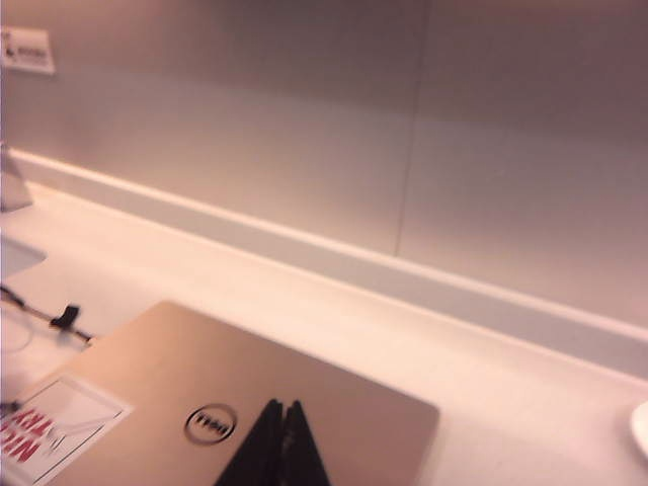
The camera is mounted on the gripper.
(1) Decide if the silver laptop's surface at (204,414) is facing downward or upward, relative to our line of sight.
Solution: up
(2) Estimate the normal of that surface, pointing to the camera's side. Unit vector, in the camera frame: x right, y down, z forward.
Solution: (0.05, -0.89, -0.46)
